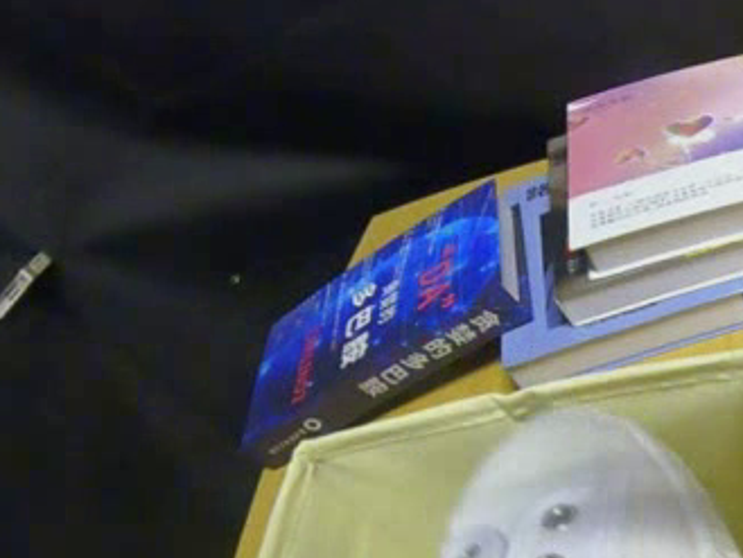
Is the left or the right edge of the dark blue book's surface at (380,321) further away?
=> Left
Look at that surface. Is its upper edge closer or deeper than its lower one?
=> Deeper
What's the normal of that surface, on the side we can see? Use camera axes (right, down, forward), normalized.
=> (-0.68, -0.62, -0.40)
